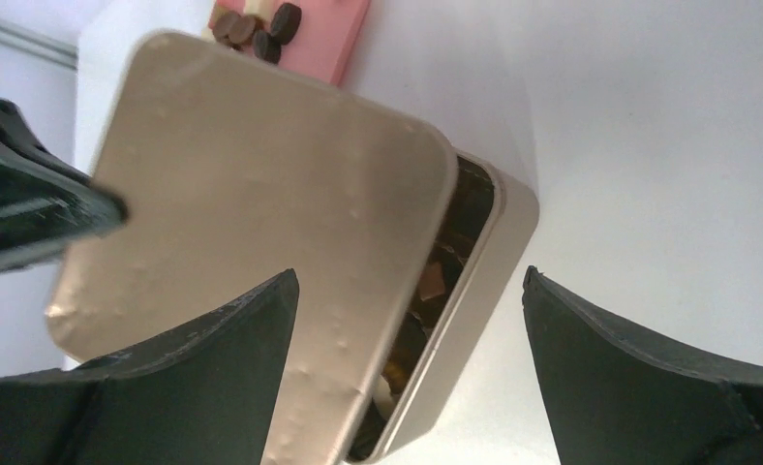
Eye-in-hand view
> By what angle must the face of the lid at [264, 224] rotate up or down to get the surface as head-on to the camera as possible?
Turn it down by 2 deg.
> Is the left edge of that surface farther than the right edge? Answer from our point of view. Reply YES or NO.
YES
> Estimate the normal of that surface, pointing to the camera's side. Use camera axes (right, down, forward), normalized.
(-0.26, -0.01, -0.96)
